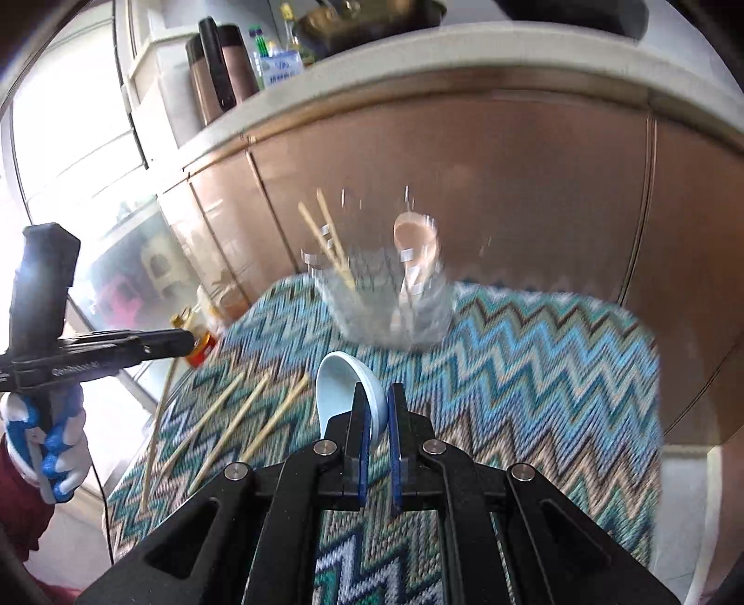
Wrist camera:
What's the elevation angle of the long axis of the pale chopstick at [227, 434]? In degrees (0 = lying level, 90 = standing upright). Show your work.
Ends: upper [269, 374]; lower [188, 495]
Axis, lower to upper (right, down, forward): x=0.42, y=-0.65, z=0.64
Up: x=-0.25, y=-0.76, z=-0.60
Result: 0 degrees.
